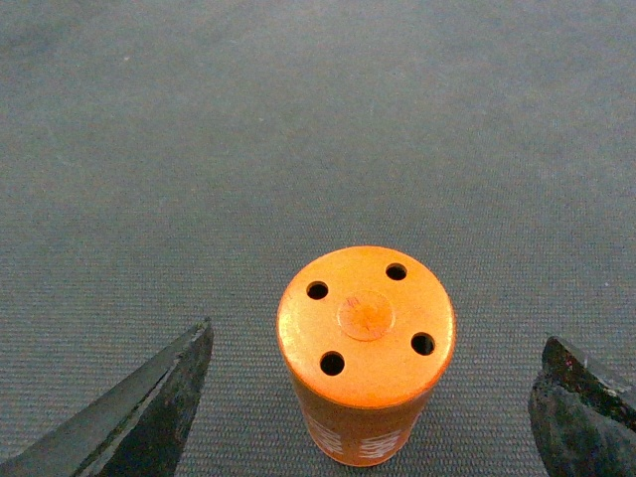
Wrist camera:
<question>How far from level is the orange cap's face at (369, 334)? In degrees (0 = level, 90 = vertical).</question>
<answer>5 degrees</answer>
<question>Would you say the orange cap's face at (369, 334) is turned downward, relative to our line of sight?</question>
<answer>nope</answer>
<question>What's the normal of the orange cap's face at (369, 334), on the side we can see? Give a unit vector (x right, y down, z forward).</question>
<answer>x=-0.03, y=-0.61, z=-0.79</answer>
